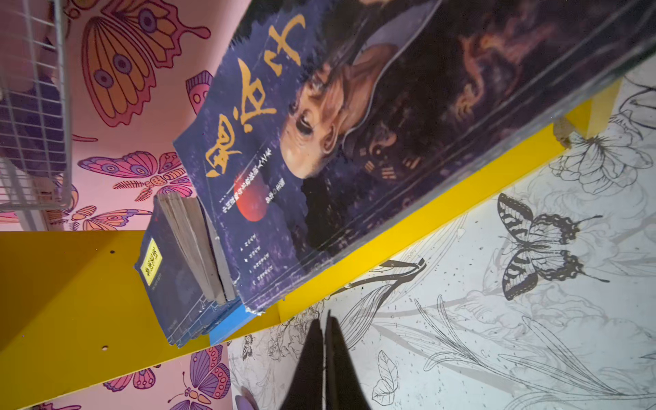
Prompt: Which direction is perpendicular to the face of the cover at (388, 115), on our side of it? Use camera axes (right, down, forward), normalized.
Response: x=-0.63, y=0.09, z=-0.77

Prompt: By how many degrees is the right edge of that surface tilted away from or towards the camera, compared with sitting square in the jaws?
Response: 41° towards the camera

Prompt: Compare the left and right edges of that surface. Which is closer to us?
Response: The right edge

